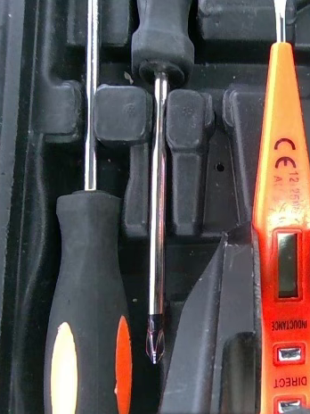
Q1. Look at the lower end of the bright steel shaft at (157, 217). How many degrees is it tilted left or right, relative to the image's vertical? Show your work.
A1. Ends: lower (155, 363); upper (161, 72)
Result: left by 1 degree

